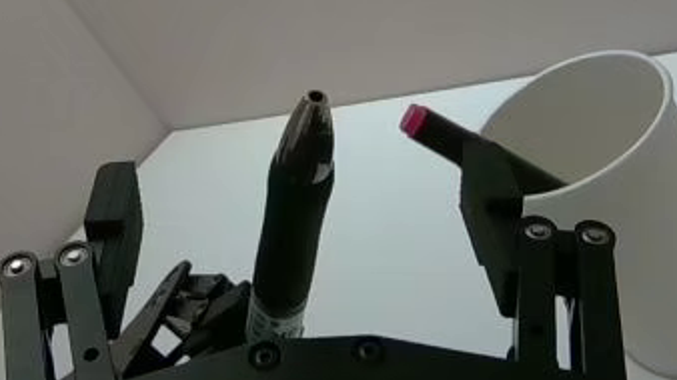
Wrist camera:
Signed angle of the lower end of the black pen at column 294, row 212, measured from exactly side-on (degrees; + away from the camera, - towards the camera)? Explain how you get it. Ends: lower column 271, row 345; upper column 315, row 90
Axis, upper to lower (right, down, forward): [-0.15, 0.69, 0.71]
Result: 49
